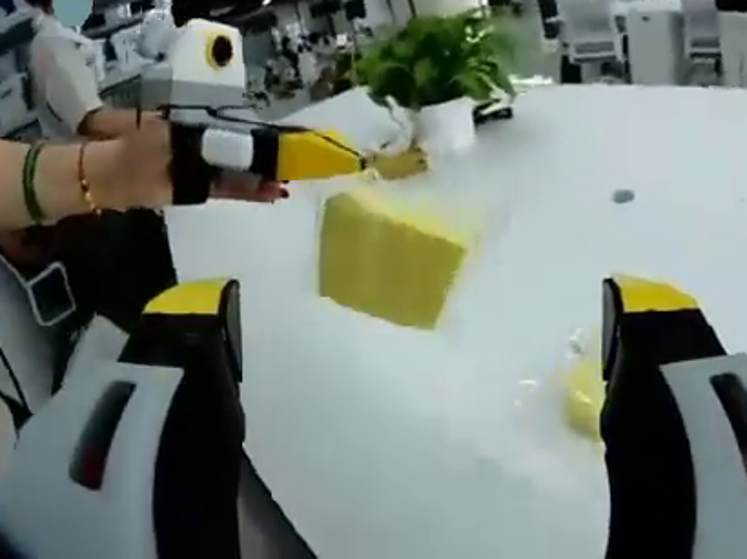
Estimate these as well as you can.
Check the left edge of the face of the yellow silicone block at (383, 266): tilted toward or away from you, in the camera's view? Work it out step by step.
Normal (right, down, forward): [-0.34, 0.42, -0.84]
Result: Away
